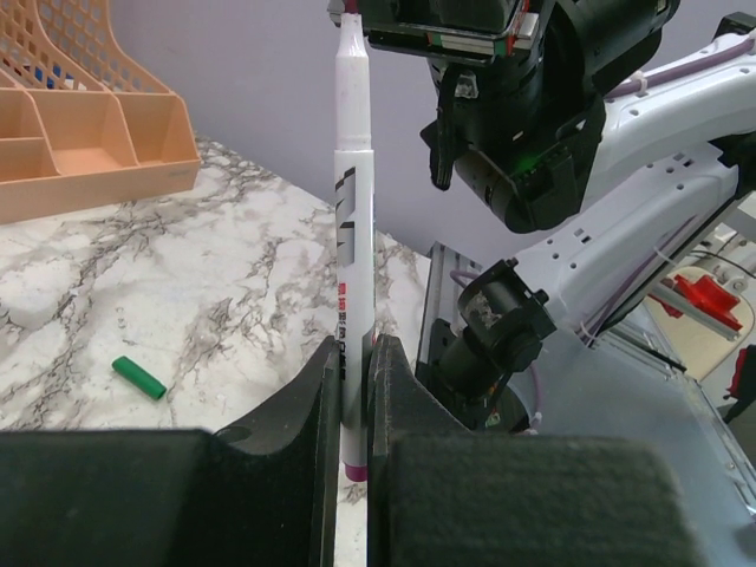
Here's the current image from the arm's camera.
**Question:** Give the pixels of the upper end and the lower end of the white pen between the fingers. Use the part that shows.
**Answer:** (355,0) and (355,481)

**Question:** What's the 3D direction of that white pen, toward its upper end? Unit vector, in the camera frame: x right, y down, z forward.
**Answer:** (0.01, -0.97, -0.24)

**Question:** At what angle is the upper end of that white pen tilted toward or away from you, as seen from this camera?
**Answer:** toward me by 13 degrees

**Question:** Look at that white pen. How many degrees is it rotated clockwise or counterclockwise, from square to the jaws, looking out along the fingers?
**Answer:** clockwise by 1 degree

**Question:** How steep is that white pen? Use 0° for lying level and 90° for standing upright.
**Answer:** 57 degrees

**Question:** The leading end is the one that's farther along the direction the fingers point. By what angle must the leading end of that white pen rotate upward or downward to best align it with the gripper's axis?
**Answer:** turn it downward by 55 degrees

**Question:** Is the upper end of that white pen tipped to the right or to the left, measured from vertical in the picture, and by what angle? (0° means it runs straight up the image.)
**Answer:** 0 degrees

